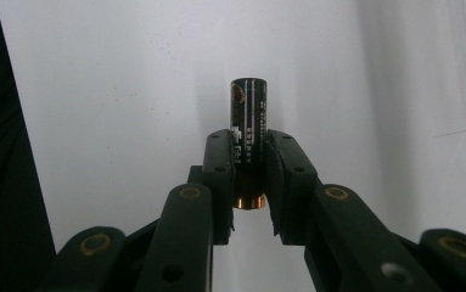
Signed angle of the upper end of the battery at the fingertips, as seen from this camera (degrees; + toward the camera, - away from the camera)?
5

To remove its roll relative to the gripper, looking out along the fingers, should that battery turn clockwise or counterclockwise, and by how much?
Turn it 3 degrees clockwise

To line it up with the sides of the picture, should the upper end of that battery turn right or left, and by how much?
Turn it 2 degrees right

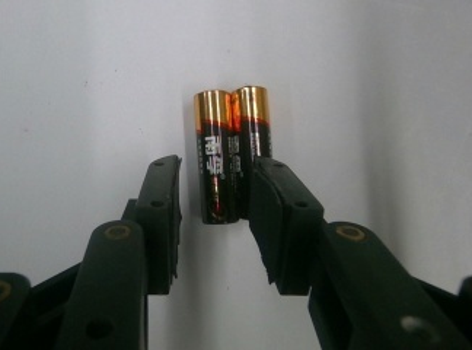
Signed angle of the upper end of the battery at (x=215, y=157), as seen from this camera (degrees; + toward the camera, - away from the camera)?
-6

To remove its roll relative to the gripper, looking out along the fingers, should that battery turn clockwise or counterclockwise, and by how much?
Turn it 4 degrees clockwise

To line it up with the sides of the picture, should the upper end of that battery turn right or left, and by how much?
Turn it 4 degrees right

